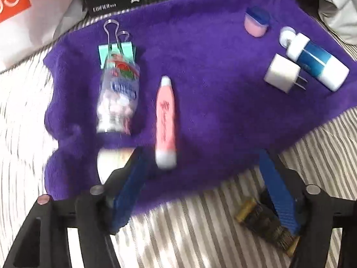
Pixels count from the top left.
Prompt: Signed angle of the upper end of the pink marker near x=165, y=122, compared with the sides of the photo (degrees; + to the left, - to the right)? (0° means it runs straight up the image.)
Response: 0

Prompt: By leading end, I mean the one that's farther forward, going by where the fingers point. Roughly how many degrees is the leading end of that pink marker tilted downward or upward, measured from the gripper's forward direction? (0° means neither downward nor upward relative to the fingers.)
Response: Upward by 42°

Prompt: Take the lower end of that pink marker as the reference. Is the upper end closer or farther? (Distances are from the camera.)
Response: Farther

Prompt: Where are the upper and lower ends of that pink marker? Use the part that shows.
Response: x=166, y=76 and x=166, y=169

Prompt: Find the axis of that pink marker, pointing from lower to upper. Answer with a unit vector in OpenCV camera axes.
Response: x=-0.03, y=-0.92, z=0.39

